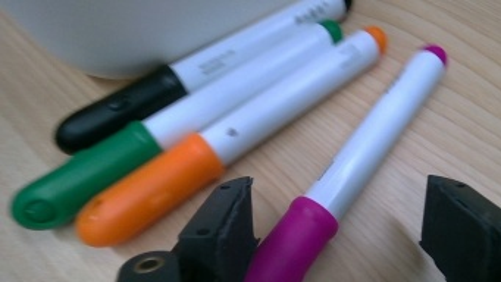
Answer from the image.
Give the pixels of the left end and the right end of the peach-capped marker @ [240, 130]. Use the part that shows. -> [81, 238] and [383, 33]
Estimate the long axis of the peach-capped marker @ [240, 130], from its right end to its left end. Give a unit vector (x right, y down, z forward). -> (-0.79, 0.57, -0.23)
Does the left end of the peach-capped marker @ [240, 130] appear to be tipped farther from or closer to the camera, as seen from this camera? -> Closer
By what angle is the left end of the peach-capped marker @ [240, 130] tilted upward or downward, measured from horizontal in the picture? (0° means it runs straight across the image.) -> 34 deg down
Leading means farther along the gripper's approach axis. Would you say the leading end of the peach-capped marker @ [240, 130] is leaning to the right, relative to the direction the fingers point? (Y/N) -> Y
